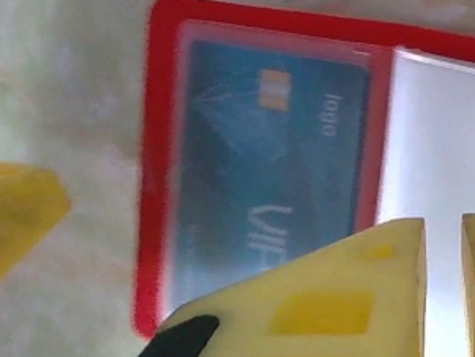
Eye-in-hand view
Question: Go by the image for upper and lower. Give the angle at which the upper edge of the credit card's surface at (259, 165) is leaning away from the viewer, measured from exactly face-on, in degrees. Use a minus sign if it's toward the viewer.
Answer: -20

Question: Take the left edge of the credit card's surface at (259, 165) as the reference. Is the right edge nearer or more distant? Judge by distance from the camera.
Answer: Nearer.

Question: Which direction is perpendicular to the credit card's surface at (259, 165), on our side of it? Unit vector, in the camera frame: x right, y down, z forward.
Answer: x=-0.47, y=0.31, z=-0.82

